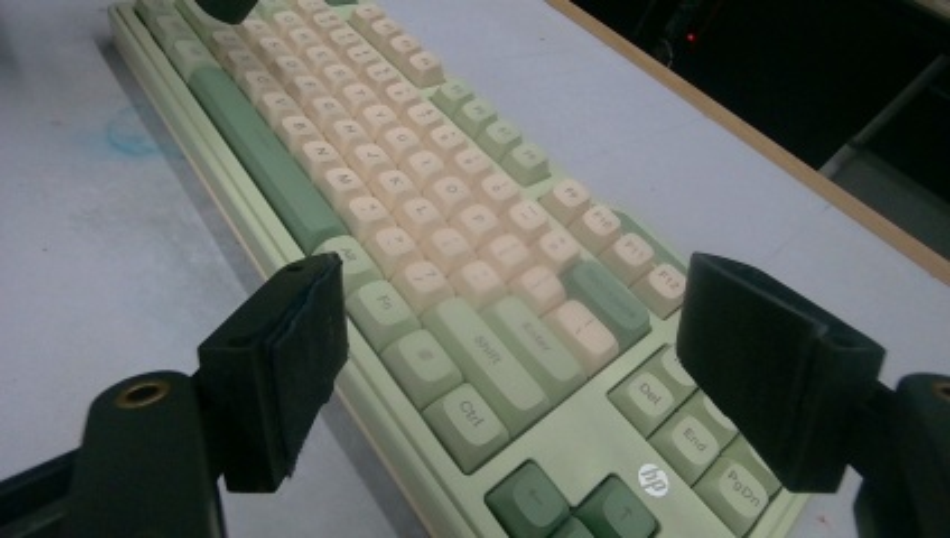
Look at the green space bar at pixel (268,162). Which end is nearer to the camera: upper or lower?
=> lower
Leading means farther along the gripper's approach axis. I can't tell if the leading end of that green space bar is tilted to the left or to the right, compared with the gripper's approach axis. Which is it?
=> left
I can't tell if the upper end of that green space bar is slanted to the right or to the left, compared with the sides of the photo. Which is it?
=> left
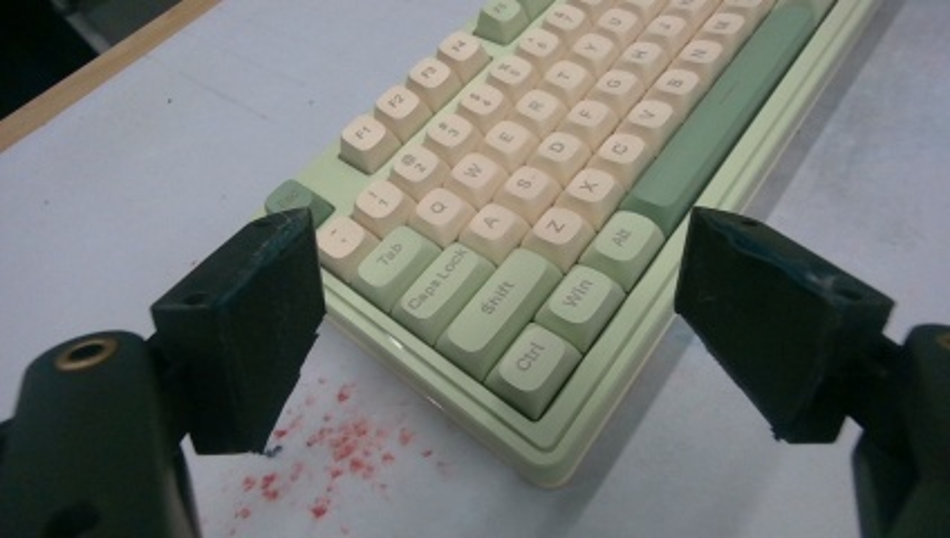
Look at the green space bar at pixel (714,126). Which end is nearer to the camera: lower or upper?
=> lower
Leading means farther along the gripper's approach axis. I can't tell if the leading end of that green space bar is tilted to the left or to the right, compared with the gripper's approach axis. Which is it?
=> right
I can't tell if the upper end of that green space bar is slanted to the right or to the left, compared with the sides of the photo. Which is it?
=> right
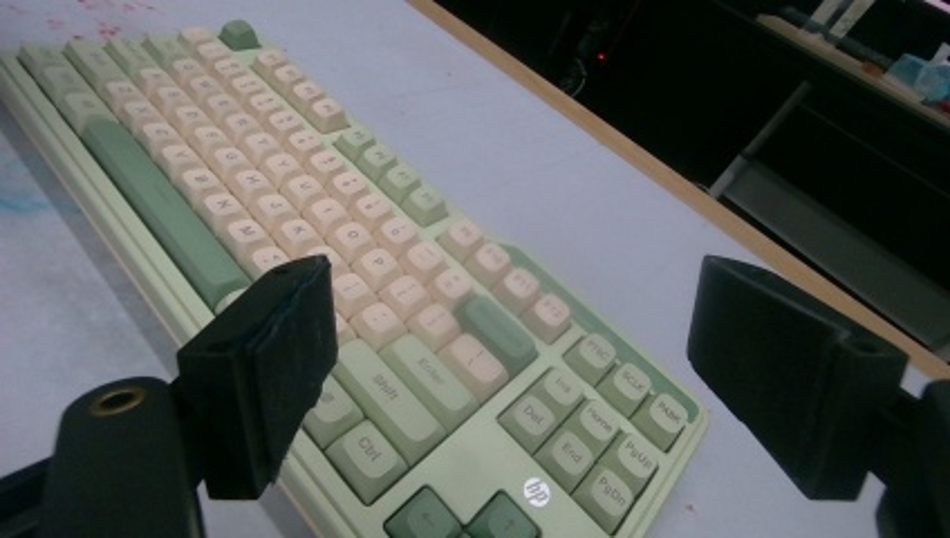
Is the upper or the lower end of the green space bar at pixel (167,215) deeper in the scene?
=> upper
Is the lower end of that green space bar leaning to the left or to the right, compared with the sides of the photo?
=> right
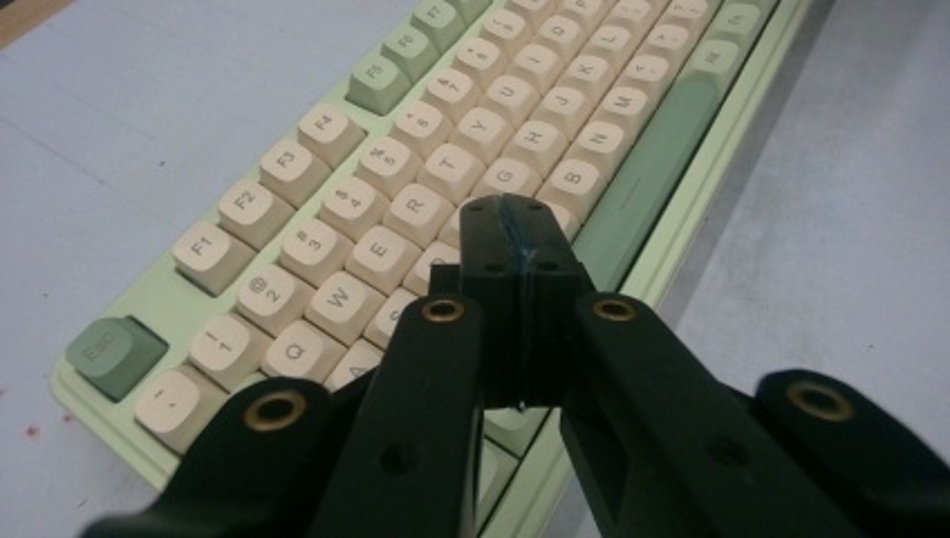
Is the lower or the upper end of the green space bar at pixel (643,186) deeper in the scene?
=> upper
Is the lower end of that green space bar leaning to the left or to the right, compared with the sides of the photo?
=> left
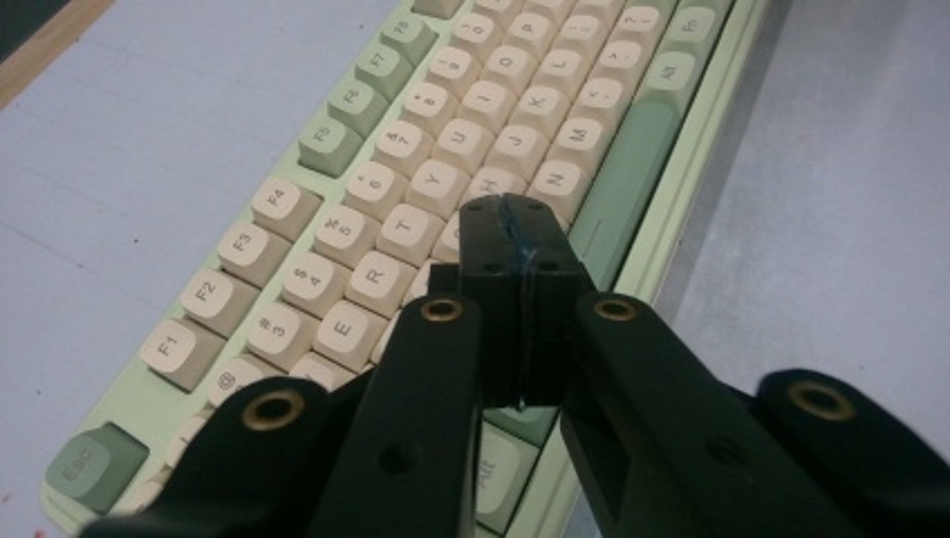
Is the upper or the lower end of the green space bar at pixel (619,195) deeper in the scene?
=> upper
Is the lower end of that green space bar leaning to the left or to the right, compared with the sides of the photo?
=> left
